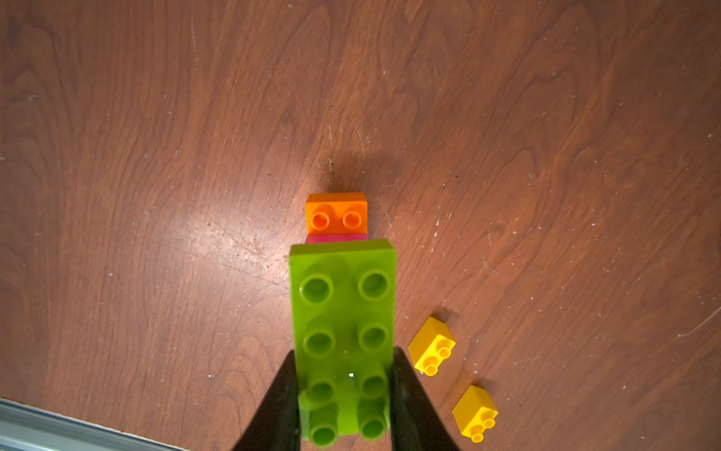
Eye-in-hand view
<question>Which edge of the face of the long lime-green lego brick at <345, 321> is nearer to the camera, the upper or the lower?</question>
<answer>Upper</answer>
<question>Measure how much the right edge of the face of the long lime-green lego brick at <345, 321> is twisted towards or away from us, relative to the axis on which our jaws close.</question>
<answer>5 deg away</answer>
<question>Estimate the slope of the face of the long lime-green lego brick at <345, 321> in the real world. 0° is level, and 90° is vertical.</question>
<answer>6 deg</answer>
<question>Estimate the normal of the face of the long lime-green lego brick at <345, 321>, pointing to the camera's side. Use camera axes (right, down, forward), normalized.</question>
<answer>[0.12, 0.22, -0.97]</answer>
